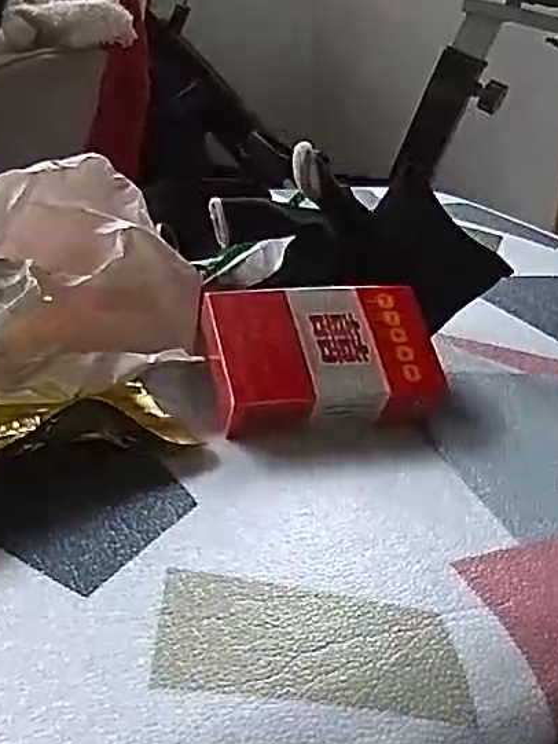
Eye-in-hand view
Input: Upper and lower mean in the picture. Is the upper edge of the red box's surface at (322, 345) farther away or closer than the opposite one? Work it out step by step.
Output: Normal (right, down, forward): [0.20, -0.57, -0.80]
Result: Farther away.
